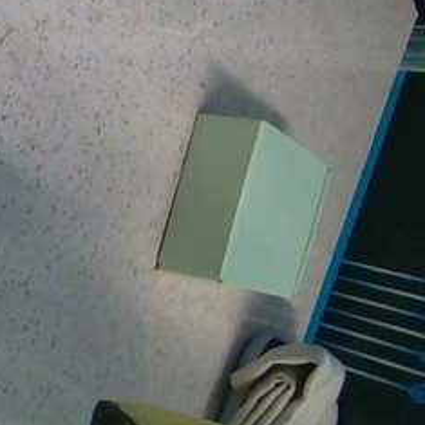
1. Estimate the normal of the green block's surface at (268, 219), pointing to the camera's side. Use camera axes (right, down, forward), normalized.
[0.90, 0.21, -0.37]
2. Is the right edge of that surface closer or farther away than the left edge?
Farther away
